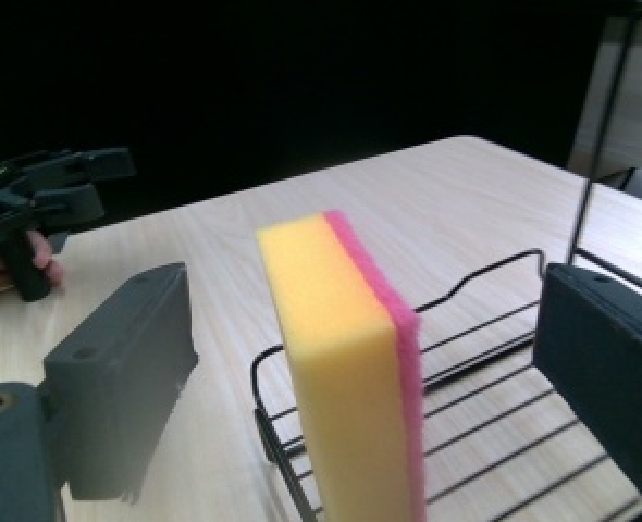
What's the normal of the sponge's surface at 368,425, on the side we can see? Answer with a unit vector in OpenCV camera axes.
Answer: [0.21, 0.37, -0.90]
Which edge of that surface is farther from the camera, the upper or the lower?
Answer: Lower
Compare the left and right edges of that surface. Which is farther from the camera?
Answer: Right
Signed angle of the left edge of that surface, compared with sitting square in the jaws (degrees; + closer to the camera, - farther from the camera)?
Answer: 12
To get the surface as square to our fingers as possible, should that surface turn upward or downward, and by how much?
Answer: Turn it up by 4°
